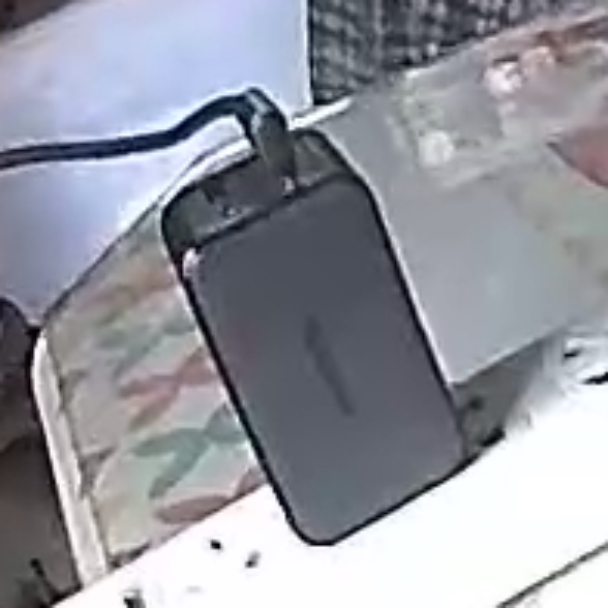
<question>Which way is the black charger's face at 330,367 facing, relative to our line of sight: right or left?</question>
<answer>Right</answer>
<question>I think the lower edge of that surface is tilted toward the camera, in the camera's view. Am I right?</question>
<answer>No</answer>
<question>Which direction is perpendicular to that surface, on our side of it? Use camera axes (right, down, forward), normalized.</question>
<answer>x=0.22, y=0.27, z=-0.94</answer>
